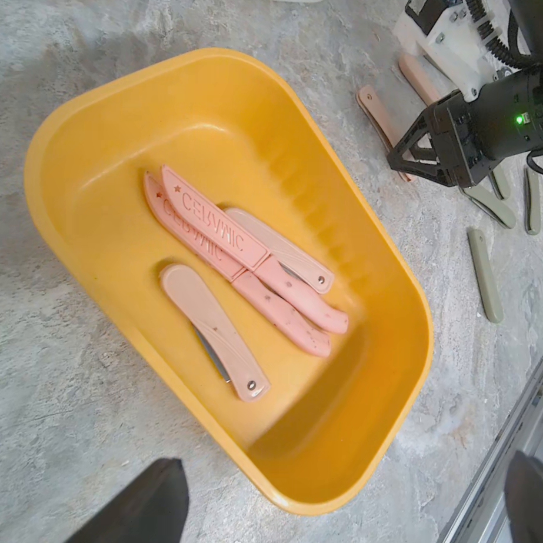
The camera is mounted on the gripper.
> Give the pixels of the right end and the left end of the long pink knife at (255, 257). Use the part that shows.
(344, 334) and (156, 173)
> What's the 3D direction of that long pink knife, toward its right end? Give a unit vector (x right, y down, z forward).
x=0.74, y=0.60, z=0.31
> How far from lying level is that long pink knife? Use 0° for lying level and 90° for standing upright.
4 degrees
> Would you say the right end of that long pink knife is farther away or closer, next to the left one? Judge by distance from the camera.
Farther away
